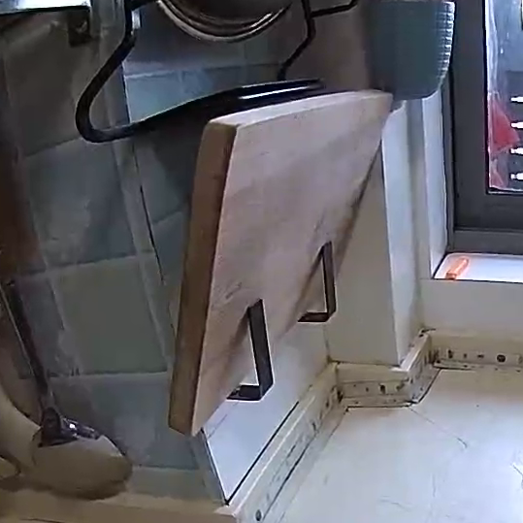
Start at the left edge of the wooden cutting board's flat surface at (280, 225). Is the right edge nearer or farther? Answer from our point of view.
Farther
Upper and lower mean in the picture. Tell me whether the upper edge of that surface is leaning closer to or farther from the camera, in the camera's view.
Closer
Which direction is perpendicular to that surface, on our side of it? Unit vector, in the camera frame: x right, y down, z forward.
x=0.88, y=0.31, z=-0.35
